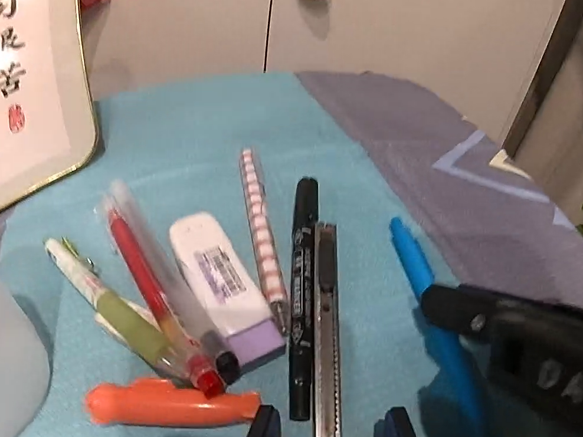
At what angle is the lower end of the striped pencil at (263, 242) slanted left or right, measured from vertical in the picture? Right by 12°
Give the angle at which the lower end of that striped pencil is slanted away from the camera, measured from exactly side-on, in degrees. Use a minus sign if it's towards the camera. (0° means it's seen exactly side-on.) -48
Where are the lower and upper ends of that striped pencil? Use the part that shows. (284, 336) and (245, 148)
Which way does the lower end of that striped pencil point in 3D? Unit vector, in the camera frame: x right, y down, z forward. (0.19, 0.66, -0.72)
